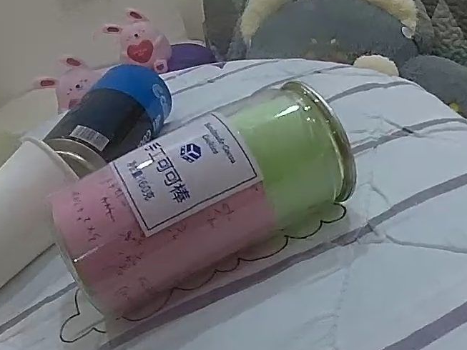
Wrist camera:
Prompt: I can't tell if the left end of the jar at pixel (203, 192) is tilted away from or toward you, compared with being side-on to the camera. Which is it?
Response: toward

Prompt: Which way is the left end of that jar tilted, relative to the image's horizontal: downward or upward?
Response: down

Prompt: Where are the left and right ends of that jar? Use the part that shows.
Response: (72, 272) and (339, 121)

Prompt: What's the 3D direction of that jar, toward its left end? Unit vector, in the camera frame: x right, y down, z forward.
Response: [-0.85, 0.48, -0.21]

